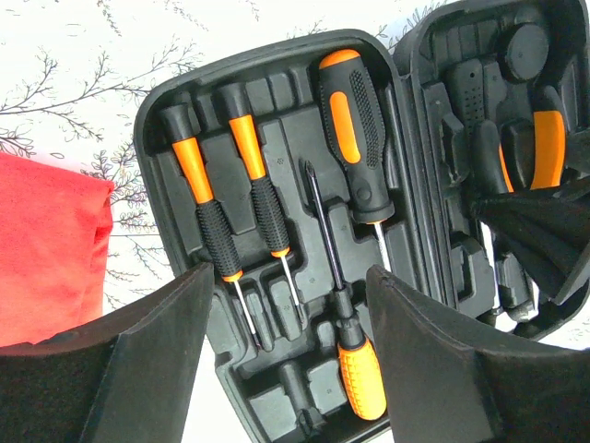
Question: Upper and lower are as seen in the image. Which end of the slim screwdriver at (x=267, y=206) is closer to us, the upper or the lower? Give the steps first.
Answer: Ends: upper (x=229, y=84); lower (x=302, y=322)
Axis, lower to upper (right, down, forward): [-0.26, -0.91, -0.31]
Result: the upper end

